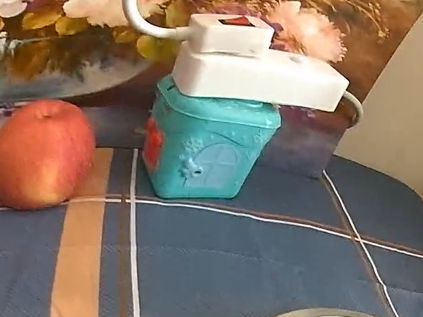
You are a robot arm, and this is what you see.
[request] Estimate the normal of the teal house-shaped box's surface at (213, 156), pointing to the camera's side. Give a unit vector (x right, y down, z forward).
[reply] x=0.28, y=0.59, z=-0.76
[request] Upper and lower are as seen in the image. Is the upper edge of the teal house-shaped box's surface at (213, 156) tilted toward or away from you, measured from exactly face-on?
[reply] Toward
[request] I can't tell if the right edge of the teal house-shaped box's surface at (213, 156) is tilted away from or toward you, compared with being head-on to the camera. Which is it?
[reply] Away
